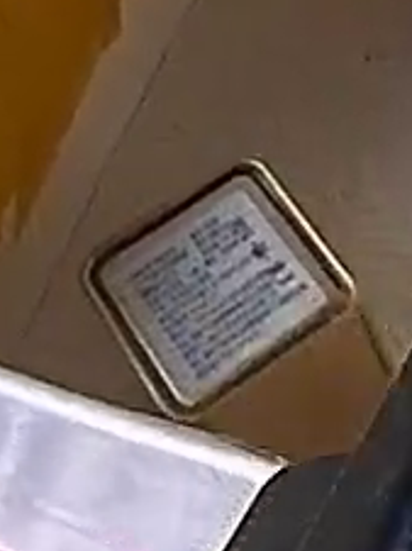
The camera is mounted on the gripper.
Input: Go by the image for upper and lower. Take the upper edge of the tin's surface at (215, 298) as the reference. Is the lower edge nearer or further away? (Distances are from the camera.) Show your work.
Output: Normal (right, down, forward): (-0.26, -0.48, -0.84)
Result: Nearer
